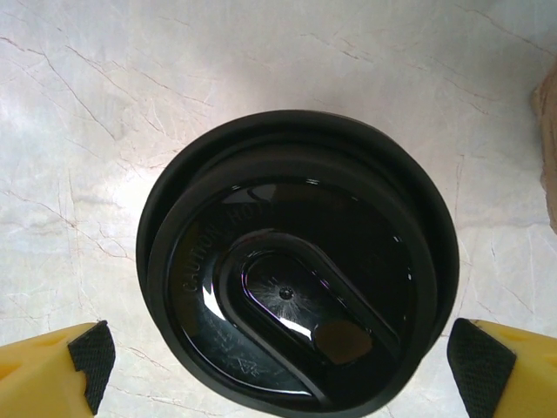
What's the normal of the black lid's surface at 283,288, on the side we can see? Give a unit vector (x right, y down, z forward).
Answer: (-0.14, 0.28, -0.95)
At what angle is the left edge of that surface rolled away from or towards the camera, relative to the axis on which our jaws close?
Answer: 8 deg away from the camera
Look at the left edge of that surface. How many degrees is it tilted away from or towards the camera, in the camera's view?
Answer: 9 deg away from the camera
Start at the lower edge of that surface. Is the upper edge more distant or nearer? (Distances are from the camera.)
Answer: nearer
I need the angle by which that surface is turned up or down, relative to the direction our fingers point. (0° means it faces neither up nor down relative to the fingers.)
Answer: 10 deg up
